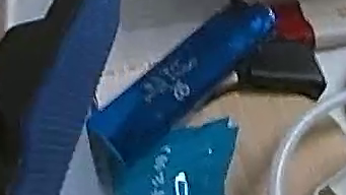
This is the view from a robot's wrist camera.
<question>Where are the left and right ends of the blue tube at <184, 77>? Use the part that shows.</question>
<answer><104, 149> and <264, 2></answer>
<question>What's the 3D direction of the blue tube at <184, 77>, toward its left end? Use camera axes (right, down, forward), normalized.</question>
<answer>[-0.71, 0.68, -0.17]</answer>
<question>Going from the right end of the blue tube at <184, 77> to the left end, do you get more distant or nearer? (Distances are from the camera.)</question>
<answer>Nearer.</answer>
